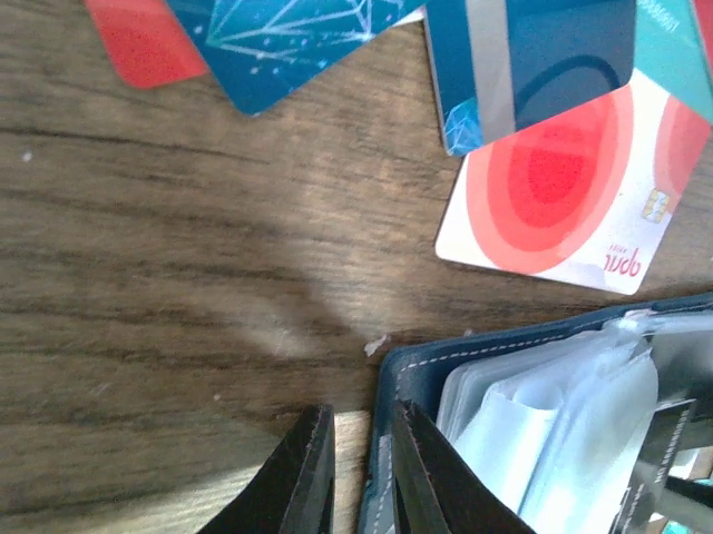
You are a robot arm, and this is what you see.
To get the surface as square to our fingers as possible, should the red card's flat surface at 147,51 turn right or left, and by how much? Turn it 25 degrees left.
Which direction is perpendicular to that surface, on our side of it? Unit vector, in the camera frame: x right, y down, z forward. (0.42, 0.37, -0.83)
